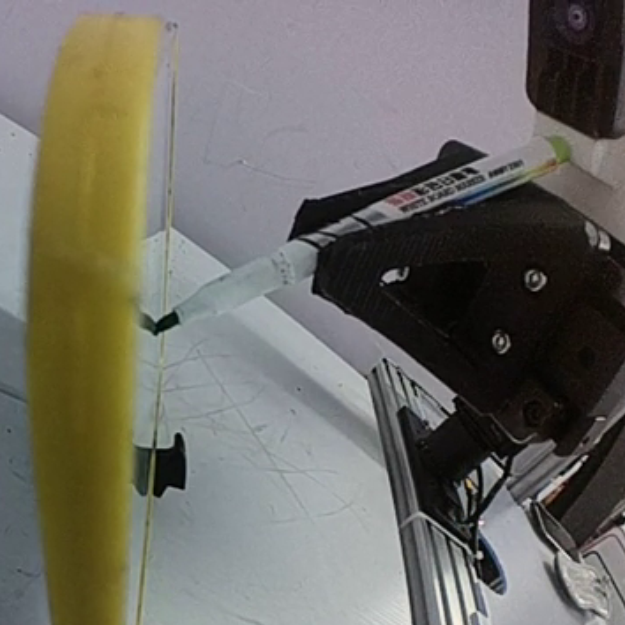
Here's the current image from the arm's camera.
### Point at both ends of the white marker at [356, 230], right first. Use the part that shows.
[565, 140] and [151, 325]

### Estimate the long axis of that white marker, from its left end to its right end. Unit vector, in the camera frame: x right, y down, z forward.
[0.88, -0.41, 0.25]

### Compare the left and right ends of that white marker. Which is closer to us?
Left

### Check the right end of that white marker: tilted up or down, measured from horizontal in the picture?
Up

